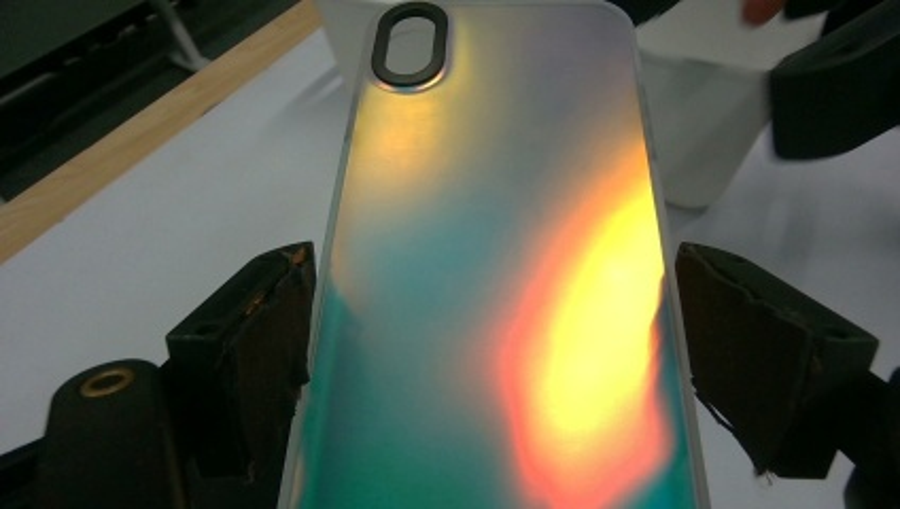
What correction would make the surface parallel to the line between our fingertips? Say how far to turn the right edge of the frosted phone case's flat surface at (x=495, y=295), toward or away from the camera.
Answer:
turn it 2 deg away from the camera
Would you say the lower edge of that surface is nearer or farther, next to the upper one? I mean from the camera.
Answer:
nearer
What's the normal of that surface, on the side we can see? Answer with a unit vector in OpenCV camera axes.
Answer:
[-0.04, -0.36, -0.93]
